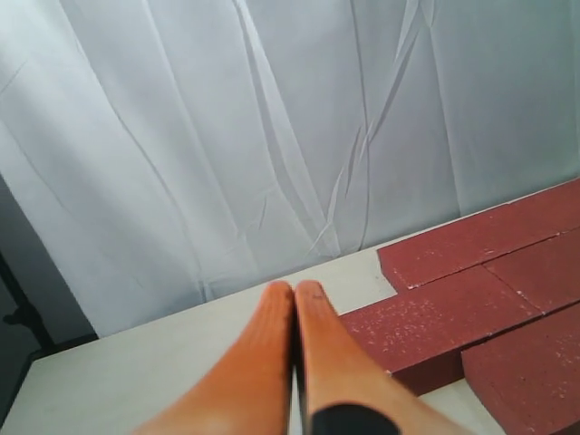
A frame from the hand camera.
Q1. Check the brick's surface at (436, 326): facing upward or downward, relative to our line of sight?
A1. up

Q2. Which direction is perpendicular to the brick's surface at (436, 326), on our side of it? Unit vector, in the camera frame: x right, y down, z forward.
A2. (-0.27, -0.85, -0.45)

